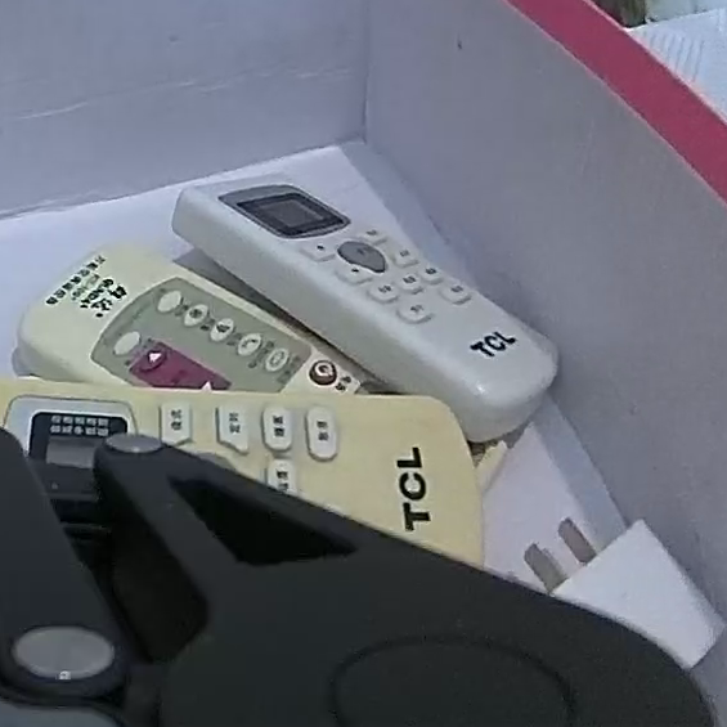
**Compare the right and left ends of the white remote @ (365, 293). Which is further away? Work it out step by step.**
Ends: right (540, 403); left (184, 187)
Axis, left to right (right, down, forward): x=0.81, y=0.51, z=-0.29
Result: left

